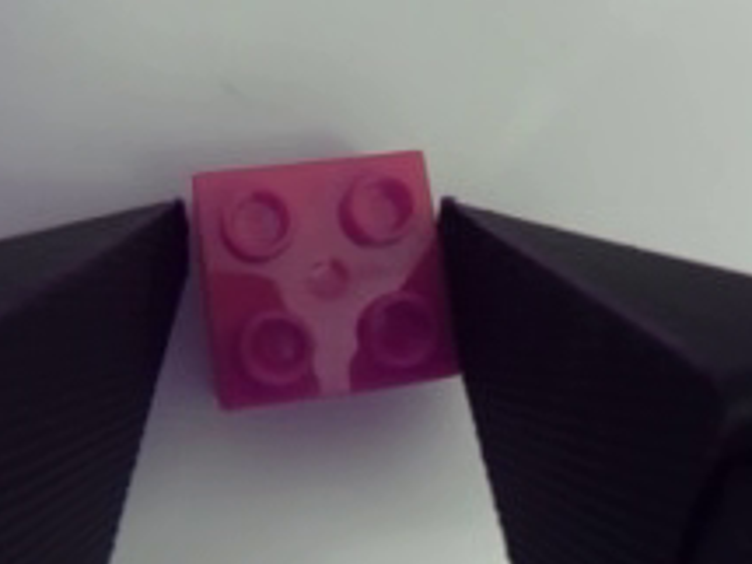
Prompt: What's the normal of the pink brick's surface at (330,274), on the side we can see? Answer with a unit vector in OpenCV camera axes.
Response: (0.16, 0.02, -0.99)

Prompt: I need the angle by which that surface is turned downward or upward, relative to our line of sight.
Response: downward by 1 degree

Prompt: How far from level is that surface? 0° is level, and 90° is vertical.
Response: 6 degrees

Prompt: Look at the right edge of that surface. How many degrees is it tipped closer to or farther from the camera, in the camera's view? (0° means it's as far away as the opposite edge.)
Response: farther from the camera by 6 degrees

